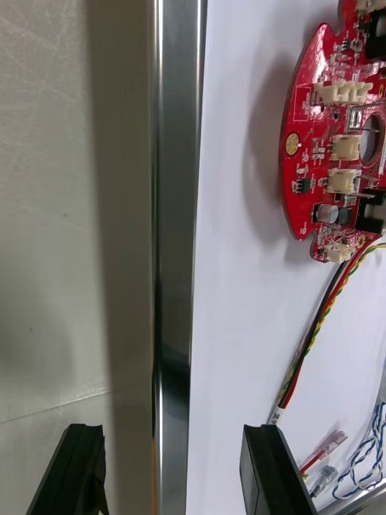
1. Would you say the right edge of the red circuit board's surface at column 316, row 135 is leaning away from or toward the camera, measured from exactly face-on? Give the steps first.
Normal (right, down, forward): x=0.46, y=0.26, z=-0.85
Result: away from the camera
